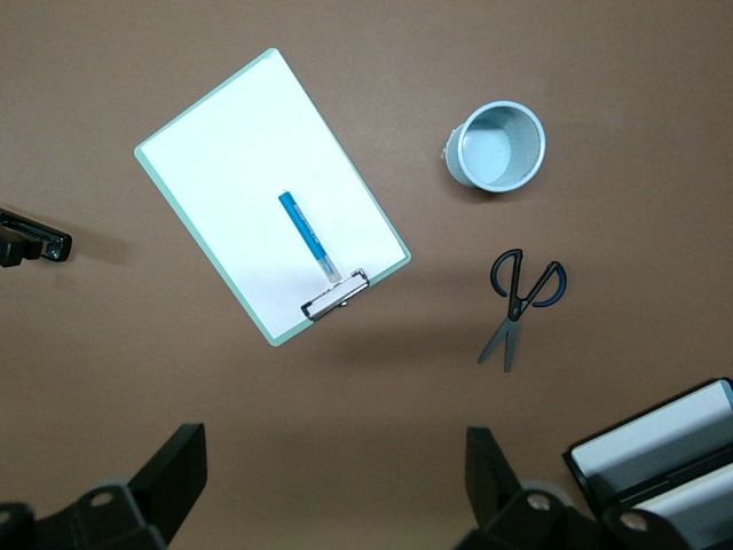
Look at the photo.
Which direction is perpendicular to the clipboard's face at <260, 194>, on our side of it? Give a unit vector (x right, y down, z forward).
(-0.04, 0.17, -0.99)
